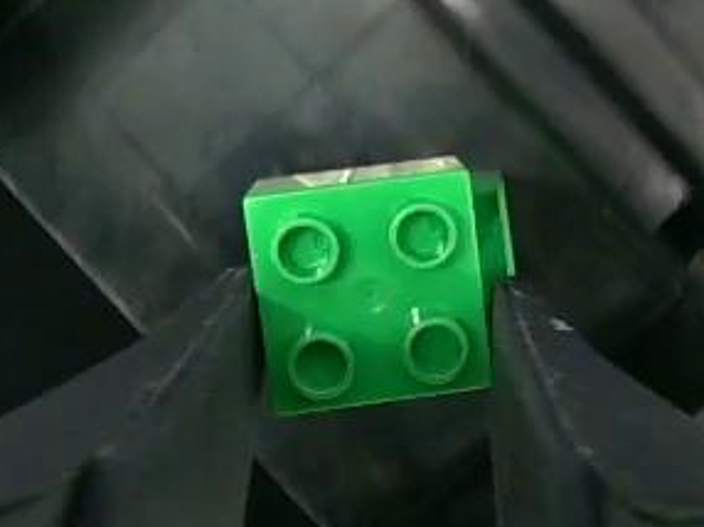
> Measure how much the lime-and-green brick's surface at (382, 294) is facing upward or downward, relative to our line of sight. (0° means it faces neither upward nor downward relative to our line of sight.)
12° downward.
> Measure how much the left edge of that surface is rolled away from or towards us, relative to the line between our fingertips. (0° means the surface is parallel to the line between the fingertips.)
1° towards us.
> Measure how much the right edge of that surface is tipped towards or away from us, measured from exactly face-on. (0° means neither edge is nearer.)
1° towards us.
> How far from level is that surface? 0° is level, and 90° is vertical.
6°.
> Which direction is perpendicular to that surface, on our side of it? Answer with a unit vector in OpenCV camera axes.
[-0.05, 0.17, -0.98]
